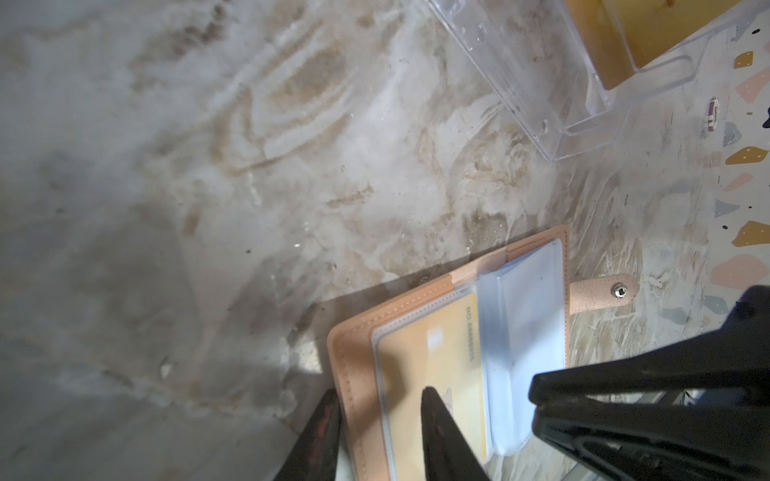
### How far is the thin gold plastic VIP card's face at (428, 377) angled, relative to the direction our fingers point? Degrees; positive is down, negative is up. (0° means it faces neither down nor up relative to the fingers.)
-22

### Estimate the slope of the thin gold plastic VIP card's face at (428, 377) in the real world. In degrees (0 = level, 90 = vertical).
2 degrees

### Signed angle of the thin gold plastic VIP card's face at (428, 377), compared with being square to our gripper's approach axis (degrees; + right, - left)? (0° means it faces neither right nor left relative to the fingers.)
34

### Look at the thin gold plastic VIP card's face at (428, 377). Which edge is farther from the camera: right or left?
right

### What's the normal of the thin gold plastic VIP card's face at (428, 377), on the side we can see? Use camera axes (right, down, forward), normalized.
[0.55, 0.03, -0.83]

